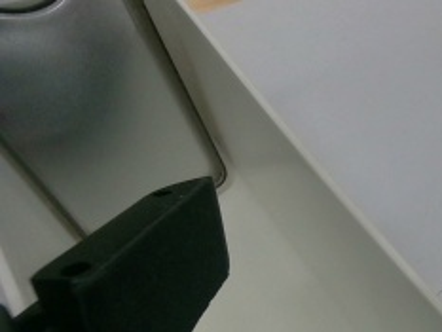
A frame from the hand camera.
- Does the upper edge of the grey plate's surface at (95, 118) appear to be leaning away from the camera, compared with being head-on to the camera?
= no
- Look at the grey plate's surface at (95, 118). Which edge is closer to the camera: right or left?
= left
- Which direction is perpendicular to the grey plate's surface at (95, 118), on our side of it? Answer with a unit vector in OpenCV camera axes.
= [0.41, 0.27, -0.87]
